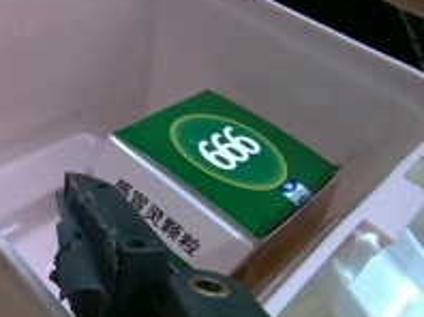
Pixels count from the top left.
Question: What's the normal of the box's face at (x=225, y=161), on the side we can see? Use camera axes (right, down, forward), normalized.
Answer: [0.42, -0.73, -0.54]

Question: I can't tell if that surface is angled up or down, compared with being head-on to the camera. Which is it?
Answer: Up.

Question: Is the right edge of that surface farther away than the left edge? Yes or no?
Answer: Yes.

